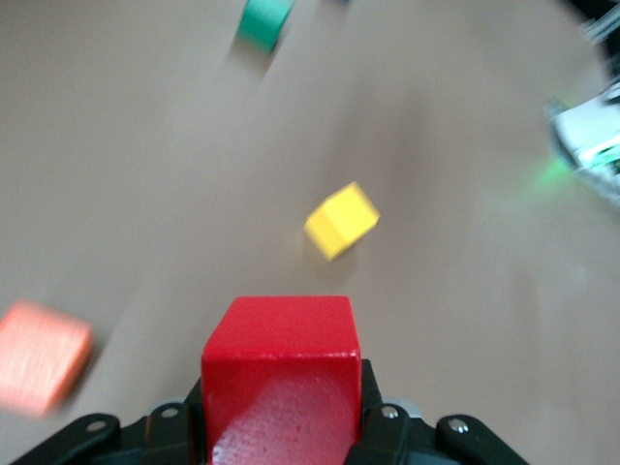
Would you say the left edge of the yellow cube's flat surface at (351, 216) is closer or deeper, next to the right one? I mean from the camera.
Closer

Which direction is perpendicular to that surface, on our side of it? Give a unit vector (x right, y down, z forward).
[0.40, -0.34, -0.85]

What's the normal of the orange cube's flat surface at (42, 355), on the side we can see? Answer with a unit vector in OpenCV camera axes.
[0.44, -0.34, -0.83]

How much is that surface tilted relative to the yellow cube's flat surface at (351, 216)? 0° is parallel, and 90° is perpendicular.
3 degrees

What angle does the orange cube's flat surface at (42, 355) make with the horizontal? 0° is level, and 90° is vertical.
3 degrees

